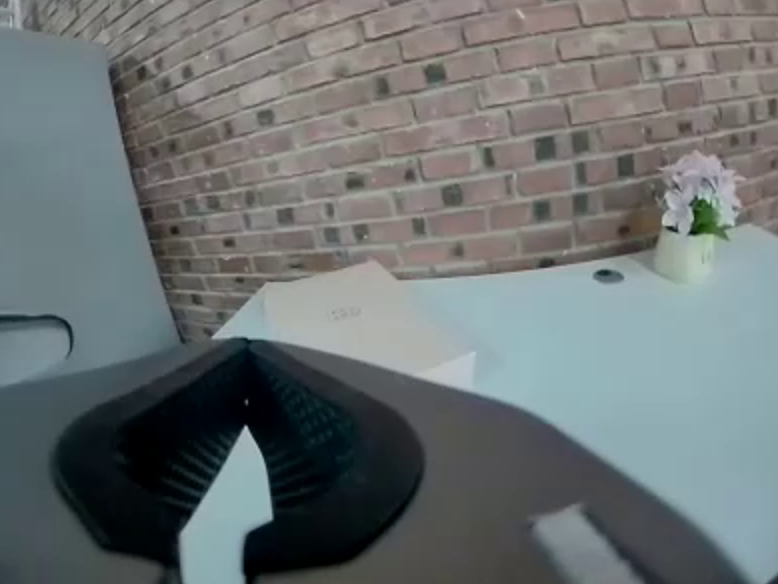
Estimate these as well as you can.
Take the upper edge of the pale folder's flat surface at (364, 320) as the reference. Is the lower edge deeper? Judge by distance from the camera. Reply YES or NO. NO
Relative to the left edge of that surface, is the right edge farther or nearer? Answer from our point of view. nearer
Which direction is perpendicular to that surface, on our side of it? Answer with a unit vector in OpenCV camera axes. (-0.11, -0.86, -0.49)
